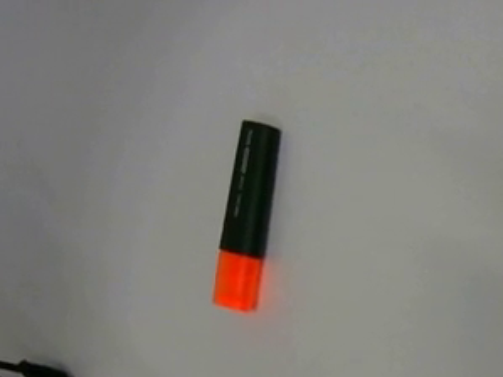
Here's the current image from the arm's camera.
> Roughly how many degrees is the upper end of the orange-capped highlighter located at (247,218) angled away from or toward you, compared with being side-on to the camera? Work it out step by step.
Ends: upper (262,123); lower (233,309)
Axis, lower to upper (right, down, forward): [0.20, -0.98, -0.03]
Result: 4 deg toward me.
